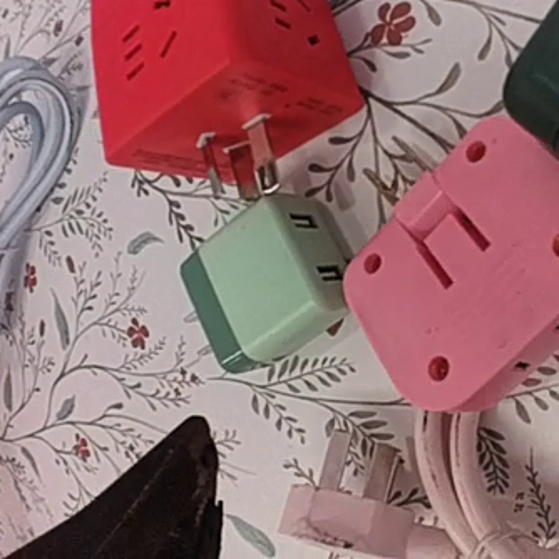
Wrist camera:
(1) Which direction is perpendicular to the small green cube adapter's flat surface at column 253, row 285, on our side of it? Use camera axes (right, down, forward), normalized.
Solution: (-0.59, 0.04, -0.81)
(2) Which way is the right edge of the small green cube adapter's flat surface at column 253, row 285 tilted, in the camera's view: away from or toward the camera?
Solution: Toward the camera.
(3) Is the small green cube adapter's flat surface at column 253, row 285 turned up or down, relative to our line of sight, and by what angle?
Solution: 4° down.
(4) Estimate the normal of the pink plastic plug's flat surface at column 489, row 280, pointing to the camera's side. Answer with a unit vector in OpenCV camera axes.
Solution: (-0.73, -0.08, -0.68)
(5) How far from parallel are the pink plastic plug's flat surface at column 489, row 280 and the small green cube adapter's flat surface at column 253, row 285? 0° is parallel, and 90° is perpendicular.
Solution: 13°.
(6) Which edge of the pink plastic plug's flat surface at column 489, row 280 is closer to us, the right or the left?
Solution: The right edge.
